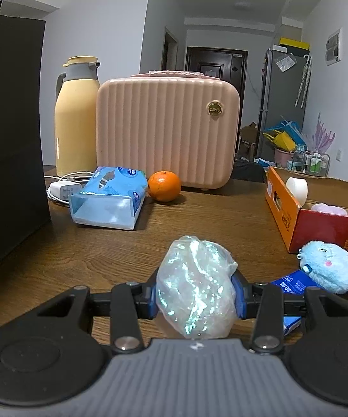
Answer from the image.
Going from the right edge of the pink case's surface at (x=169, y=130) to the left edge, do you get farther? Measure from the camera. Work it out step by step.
Normal (right, down, forward): x=-0.19, y=0.41, z=-0.89
Result: yes
